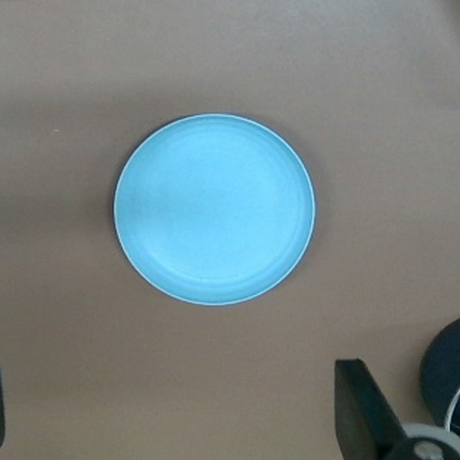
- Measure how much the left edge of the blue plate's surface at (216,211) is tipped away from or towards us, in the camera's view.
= 1° towards.
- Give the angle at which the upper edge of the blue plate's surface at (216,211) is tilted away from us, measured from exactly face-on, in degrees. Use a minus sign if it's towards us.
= -17
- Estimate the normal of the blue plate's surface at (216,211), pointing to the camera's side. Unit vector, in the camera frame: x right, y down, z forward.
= [0.04, 0.32, -0.95]
